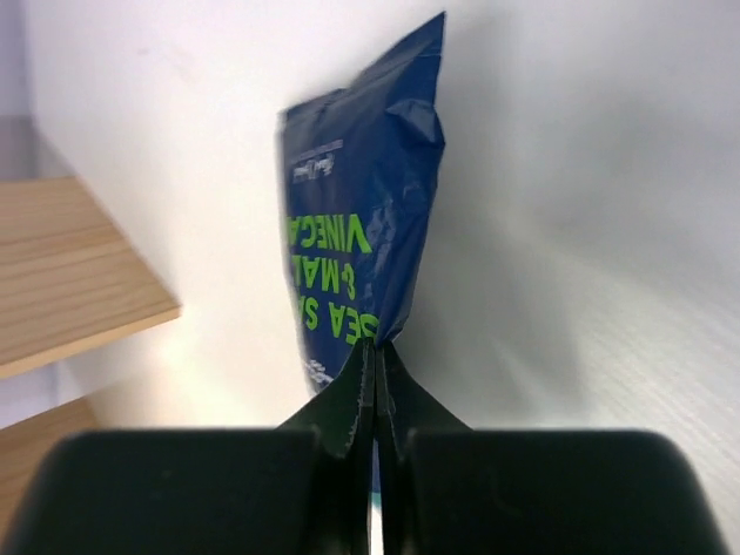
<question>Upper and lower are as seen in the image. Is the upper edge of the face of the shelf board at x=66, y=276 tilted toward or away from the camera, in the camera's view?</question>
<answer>away</answer>
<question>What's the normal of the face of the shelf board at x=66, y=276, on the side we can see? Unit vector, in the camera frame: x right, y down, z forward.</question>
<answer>x=0.36, y=-0.74, z=-0.57</answer>
